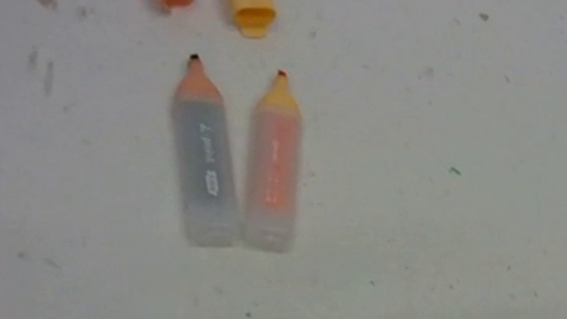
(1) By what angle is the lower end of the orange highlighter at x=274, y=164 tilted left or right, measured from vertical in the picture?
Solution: Left by 4 degrees.
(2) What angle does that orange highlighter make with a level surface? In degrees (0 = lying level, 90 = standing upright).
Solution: 2 degrees.
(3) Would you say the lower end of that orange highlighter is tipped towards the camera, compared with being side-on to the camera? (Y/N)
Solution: Y
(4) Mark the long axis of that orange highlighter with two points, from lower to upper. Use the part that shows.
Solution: x=268, y=250 and x=281, y=71
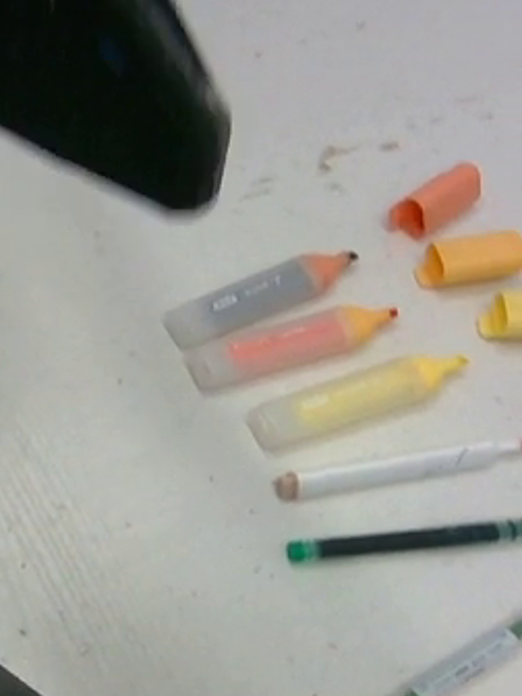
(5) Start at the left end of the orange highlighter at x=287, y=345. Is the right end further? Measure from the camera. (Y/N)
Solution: Y
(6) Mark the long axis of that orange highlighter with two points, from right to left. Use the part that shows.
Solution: x=397, y=311 and x=189, y=375
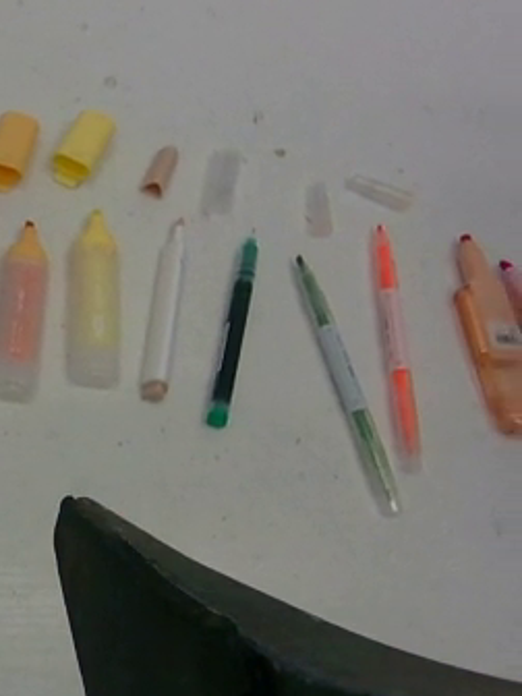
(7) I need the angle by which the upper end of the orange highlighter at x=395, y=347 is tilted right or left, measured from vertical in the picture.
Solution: Left by 8 degrees.
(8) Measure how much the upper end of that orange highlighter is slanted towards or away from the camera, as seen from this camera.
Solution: Away by 26 degrees.
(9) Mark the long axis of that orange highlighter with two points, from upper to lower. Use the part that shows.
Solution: x=379, y=226 and x=412, y=469
